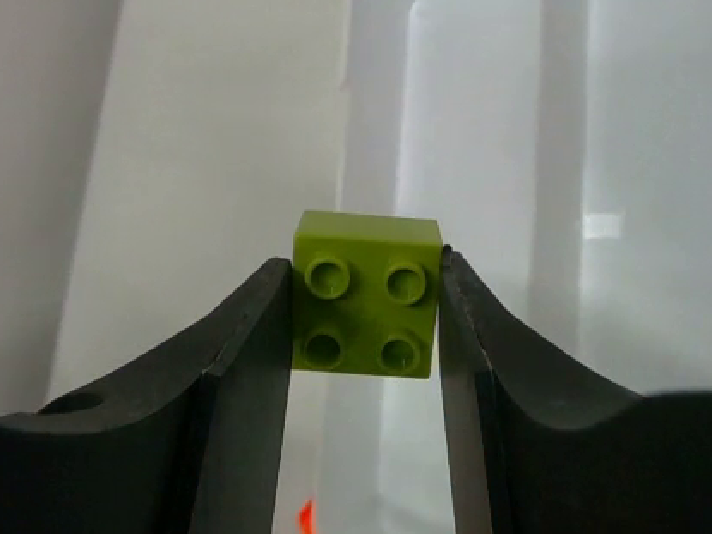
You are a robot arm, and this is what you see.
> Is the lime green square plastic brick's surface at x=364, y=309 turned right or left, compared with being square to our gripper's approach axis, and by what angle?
2 degrees left
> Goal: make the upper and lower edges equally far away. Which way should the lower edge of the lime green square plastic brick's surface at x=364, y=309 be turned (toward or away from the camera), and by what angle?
Turn it 21 degrees toward the camera
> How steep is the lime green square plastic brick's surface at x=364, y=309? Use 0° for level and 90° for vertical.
49 degrees
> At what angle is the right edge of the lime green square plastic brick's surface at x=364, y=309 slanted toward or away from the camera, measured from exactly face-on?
4 degrees toward
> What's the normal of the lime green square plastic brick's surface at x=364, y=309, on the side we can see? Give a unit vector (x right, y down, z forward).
(-0.08, 0.30, -0.95)
